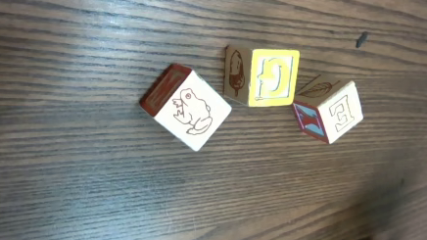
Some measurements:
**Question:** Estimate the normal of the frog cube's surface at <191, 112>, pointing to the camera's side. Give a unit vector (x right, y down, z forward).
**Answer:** x=0.41, y=0.24, z=-0.88

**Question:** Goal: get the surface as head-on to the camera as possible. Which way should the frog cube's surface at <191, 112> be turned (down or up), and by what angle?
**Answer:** Turn it up by 14°

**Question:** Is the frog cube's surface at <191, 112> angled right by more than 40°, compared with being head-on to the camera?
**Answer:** No

